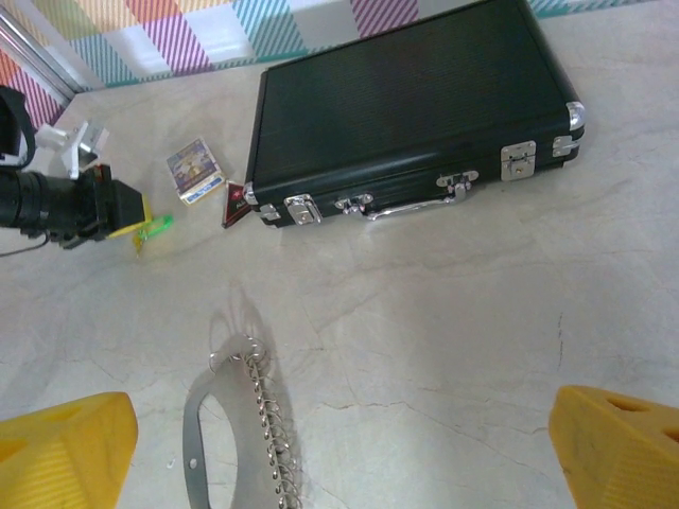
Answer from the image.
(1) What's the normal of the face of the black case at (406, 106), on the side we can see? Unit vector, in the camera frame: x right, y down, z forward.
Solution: (-0.31, -0.50, -0.81)
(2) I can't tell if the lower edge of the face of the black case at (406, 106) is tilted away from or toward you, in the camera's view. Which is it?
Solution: Toward
